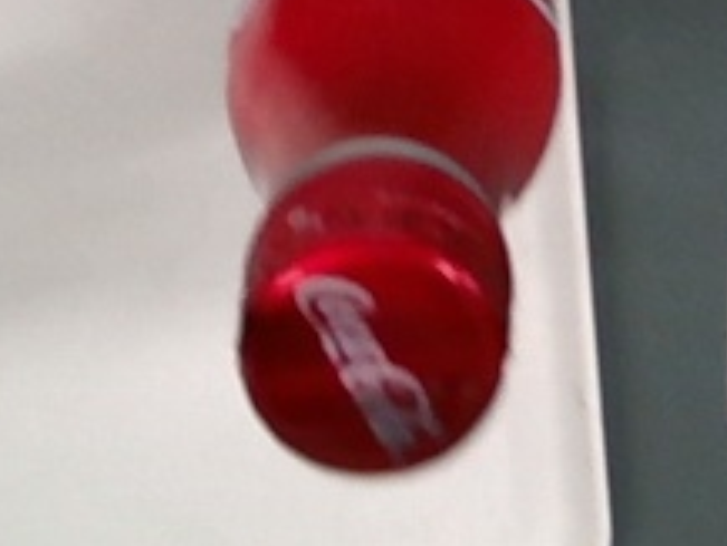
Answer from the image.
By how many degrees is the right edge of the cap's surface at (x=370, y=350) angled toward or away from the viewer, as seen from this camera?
toward by 6°
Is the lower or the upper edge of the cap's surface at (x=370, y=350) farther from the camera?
lower
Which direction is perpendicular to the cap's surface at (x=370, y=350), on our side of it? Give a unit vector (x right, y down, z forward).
x=-0.10, y=0.39, z=-0.91
